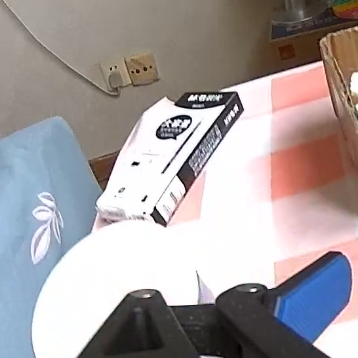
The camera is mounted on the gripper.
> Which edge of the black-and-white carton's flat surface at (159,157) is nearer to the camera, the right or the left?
right
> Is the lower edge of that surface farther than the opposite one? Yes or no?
no
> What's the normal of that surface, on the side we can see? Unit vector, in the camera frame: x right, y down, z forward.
x=-0.39, y=-0.74, z=-0.54
